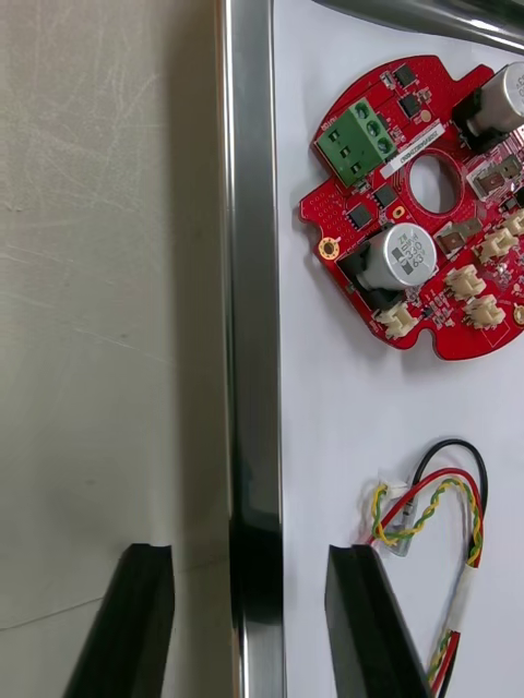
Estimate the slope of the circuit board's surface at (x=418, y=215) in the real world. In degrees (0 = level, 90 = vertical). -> 5 degrees.
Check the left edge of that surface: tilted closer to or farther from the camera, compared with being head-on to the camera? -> Closer.
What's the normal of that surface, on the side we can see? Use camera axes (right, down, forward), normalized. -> x=0.35, y=0.03, z=-0.94
